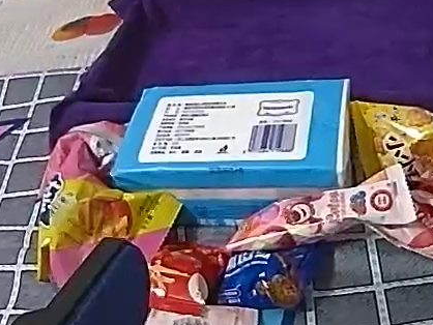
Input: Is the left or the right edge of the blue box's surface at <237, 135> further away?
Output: Left
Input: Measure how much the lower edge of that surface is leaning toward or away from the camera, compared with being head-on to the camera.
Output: Toward by 46 degrees
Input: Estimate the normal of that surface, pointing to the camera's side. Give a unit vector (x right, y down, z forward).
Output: (-0.24, -0.67, -0.70)
